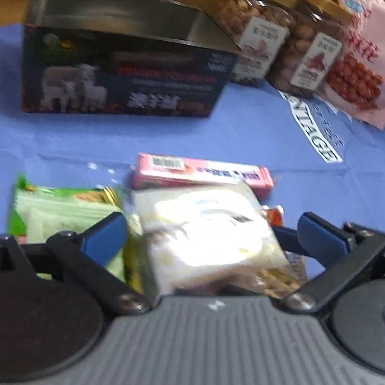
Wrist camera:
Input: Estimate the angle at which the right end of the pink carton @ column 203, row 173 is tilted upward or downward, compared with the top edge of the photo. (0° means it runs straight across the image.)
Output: Down by 3°
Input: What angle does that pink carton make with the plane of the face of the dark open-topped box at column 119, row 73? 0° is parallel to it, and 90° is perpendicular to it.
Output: 9°
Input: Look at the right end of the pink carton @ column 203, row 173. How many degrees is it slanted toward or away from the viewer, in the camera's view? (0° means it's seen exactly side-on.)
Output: Away by 25°
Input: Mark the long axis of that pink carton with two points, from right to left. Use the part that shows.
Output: column 274, row 177 and column 132, row 168
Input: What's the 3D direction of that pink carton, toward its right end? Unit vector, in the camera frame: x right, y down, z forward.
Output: (0.93, 0.03, 0.37)
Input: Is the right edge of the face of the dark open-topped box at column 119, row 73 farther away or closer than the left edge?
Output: Farther away
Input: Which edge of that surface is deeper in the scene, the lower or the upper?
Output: Lower
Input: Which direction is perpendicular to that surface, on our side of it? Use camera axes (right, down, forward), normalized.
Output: (0.35, 0.79, -0.51)
